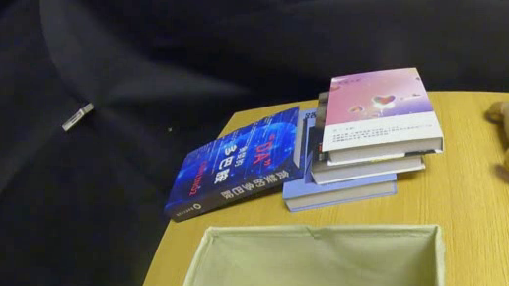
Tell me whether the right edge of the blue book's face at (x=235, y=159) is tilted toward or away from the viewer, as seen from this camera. toward the viewer
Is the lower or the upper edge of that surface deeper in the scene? the upper edge
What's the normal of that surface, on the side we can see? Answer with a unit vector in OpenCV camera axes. [-0.54, -0.70, -0.47]
